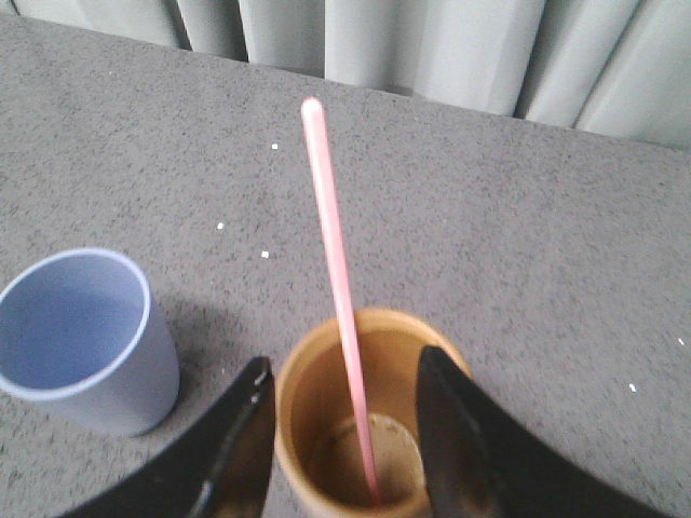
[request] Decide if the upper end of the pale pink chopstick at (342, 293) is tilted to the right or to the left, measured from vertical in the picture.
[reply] left
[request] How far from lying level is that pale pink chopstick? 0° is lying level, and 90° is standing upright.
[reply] 57°
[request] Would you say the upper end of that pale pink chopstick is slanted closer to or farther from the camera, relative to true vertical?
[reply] farther
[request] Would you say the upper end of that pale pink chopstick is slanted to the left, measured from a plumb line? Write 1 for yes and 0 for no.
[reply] 1
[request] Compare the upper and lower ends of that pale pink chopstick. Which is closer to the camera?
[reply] upper
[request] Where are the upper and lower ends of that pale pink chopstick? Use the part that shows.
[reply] (310, 97) and (375, 505)
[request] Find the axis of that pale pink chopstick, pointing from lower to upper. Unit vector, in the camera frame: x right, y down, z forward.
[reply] [-0.14, -0.90, -0.41]
